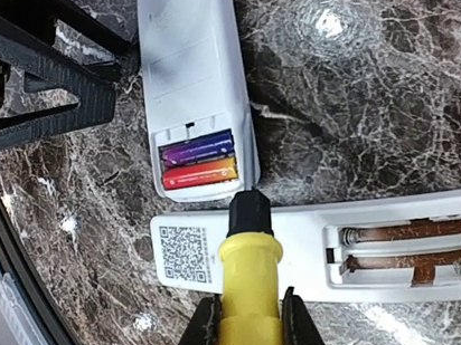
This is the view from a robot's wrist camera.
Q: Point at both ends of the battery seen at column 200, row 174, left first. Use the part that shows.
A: column 163, row 181 and column 237, row 167
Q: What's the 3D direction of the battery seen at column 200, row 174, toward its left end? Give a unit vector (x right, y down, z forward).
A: (-0.83, 0.15, 0.53)
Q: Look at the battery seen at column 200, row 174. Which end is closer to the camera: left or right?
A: the right end
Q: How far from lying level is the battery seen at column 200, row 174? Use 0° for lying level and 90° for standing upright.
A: 3 degrees
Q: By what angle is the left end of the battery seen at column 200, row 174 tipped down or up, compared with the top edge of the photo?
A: down by 10 degrees
